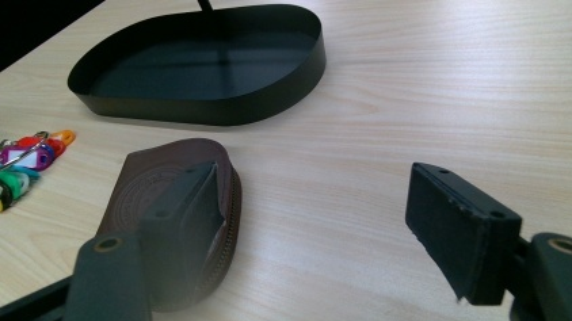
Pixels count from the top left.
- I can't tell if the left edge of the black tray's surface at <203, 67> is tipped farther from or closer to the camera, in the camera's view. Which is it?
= farther
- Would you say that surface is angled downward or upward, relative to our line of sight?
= up
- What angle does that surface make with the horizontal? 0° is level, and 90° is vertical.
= 1°
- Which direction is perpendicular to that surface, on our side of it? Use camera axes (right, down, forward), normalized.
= [-0.25, -0.61, -0.75]
